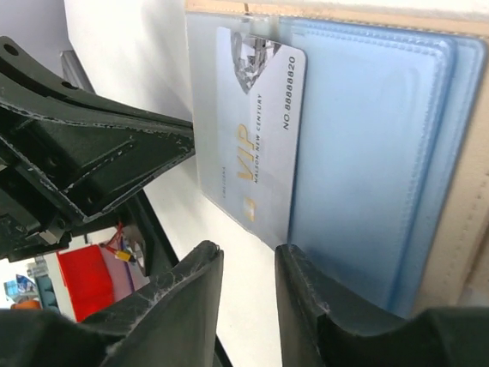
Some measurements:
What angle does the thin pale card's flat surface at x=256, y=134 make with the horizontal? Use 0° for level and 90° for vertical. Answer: 2 deg.
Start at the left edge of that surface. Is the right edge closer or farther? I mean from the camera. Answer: Closer.
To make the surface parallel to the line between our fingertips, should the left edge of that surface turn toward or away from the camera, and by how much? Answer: Turn it 55 deg toward the camera.
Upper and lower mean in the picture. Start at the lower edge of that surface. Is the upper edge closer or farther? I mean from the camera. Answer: Closer.
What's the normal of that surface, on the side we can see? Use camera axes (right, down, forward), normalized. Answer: x=-0.83, y=0.24, z=-0.50
